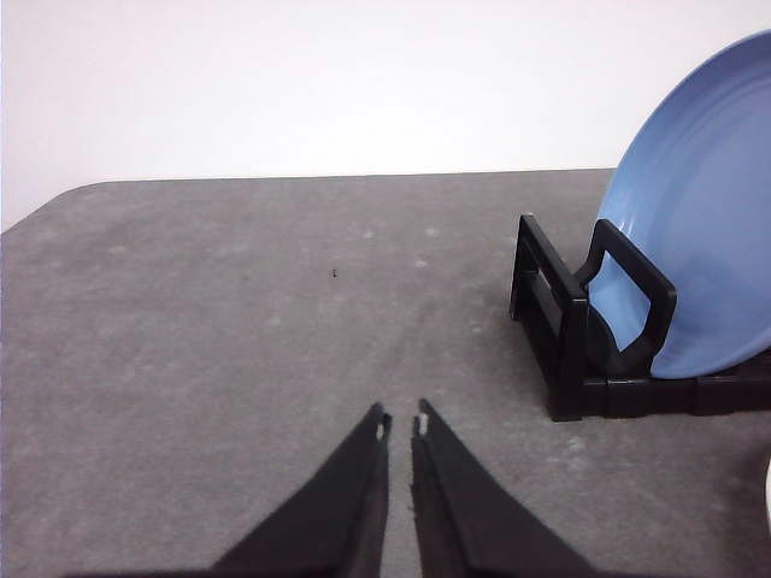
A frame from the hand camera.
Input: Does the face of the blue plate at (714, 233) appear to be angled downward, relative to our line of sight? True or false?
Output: false
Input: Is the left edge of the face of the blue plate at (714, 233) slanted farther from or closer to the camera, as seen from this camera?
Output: farther
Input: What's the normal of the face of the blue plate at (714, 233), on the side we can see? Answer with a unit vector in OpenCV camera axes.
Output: [-0.94, -0.27, -0.20]
